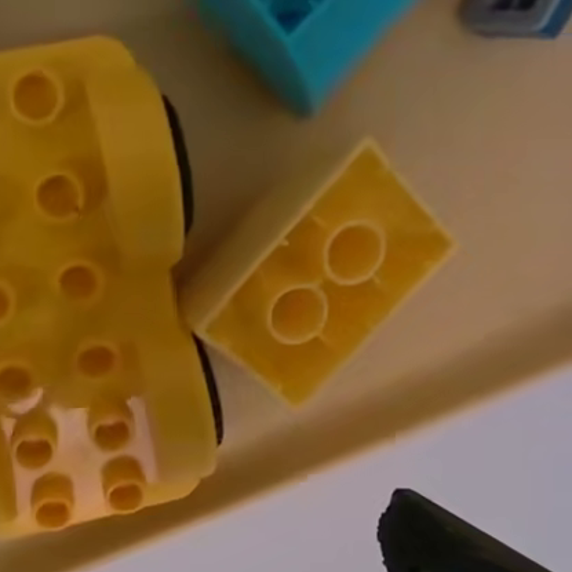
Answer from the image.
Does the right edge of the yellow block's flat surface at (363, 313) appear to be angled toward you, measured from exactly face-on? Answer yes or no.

no

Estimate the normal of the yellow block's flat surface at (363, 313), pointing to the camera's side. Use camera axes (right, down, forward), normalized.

[0.38, 0.22, -0.90]

